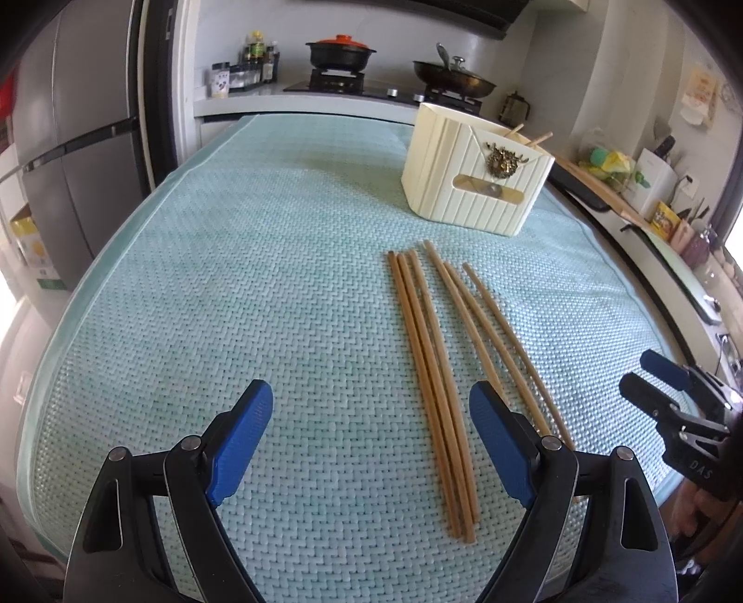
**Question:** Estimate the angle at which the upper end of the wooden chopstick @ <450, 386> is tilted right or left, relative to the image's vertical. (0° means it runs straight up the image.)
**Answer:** 13 degrees left.

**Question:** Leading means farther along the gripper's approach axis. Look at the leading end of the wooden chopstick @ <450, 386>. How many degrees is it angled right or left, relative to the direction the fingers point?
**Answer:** 5 degrees left.

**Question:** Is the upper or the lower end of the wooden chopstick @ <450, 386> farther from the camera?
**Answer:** Upper.

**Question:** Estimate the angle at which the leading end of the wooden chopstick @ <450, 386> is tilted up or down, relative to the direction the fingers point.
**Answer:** 33 degrees up.

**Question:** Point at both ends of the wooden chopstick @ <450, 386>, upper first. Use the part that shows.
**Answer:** <412, 249> and <477, 522>

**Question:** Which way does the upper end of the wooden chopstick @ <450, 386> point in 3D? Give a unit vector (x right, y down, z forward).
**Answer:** [-0.08, -0.74, 0.67]

